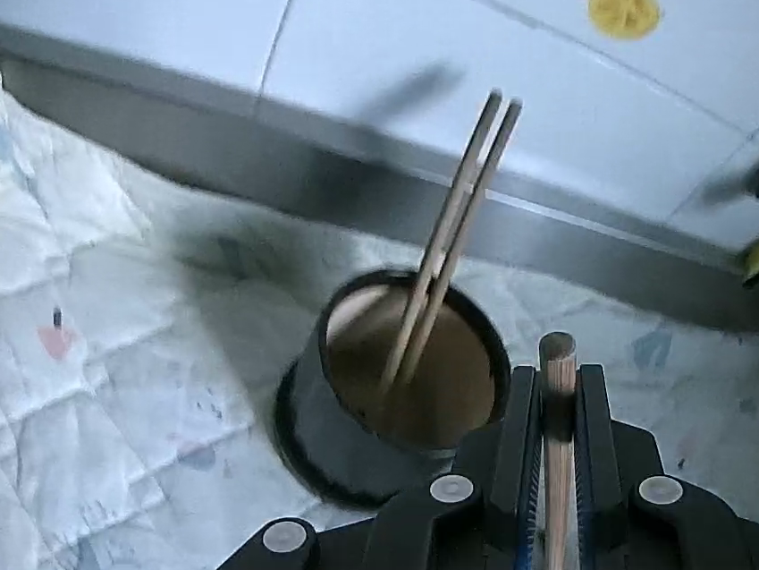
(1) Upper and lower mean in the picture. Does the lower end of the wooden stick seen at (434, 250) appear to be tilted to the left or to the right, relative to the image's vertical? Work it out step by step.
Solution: Ends: lower (378, 411); upper (499, 91)
Result: To the left.
